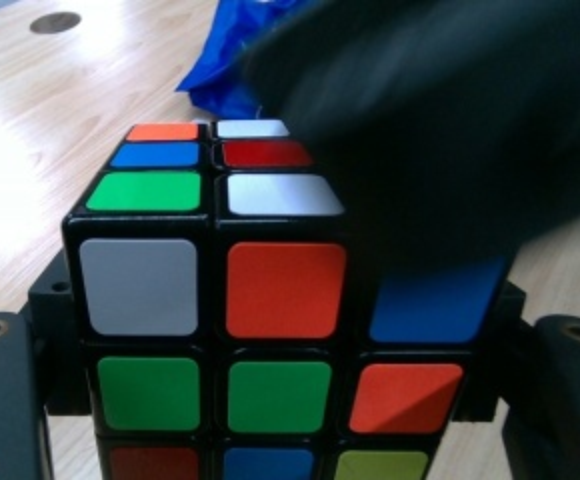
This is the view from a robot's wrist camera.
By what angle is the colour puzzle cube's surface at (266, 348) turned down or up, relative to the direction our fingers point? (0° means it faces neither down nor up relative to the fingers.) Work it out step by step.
Normal (right, down, forward): x=0.12, y=0.41, z=-0.91
Fingers: x=-0.18, y=-0.30, z=0.94
Result: 6° down
